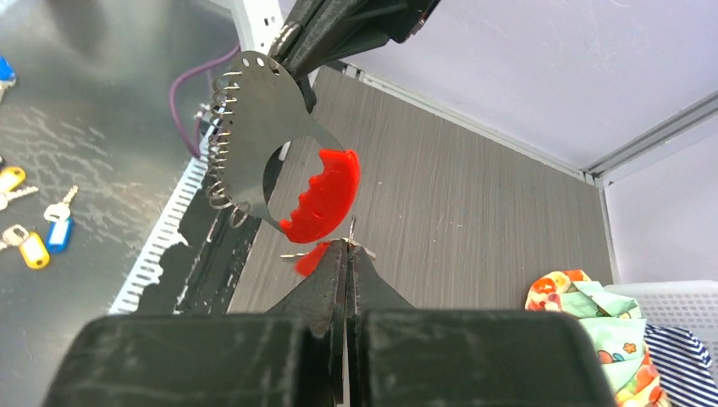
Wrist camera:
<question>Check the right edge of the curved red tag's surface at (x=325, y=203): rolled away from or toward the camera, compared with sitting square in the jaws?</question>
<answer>Toward the camera.</answer>
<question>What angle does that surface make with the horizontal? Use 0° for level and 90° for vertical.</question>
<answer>67 degrees.</answer>
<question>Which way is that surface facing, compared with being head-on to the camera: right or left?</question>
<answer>Left.</answer>
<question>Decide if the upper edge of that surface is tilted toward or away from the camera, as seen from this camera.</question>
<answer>Toward the camera.</answer>
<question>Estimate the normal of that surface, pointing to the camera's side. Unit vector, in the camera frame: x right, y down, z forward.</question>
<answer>(-0.25, 0.49, -0.83)</answer>
